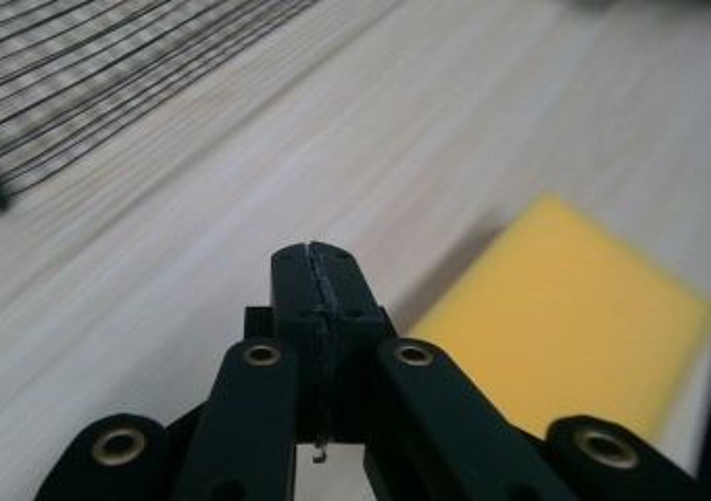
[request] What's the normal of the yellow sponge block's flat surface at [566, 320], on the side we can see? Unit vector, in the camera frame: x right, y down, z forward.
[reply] x=0.28, y=-0.51, z=-0.81
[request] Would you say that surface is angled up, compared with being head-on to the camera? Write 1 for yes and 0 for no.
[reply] 1
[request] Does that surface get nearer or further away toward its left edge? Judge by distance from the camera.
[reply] Nearer.
